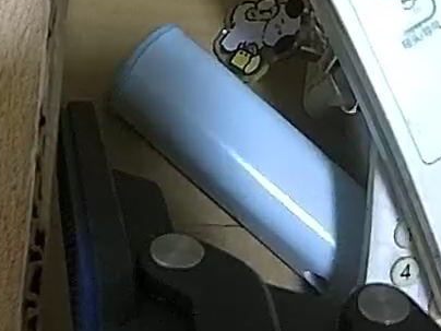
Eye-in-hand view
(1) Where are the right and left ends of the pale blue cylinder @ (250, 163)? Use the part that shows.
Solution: (366, 274) and (132, 51)
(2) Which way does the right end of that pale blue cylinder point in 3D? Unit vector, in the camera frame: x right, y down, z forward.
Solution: x=0.72, y=0.69, z=0.02
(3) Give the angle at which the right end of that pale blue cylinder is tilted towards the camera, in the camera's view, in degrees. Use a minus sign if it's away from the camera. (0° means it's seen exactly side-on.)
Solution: -3
